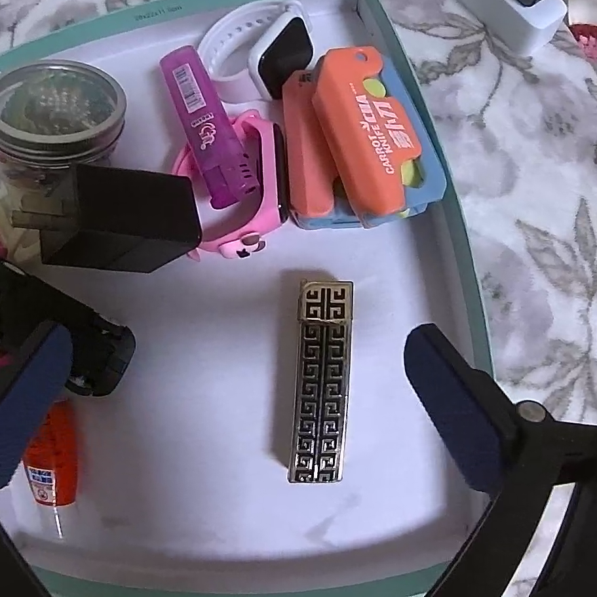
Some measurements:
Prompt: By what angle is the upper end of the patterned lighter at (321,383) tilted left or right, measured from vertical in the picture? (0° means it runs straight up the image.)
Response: 4° right.

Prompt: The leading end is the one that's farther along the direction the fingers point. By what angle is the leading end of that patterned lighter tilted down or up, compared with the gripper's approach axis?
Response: 57° up.

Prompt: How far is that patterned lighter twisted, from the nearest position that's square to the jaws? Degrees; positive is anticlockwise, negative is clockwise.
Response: -5

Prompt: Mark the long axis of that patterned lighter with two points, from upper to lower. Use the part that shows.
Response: (326,281) and (312,483)

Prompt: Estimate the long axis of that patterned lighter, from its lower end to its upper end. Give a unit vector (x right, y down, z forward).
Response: (0.04, -1.00, 0.09)

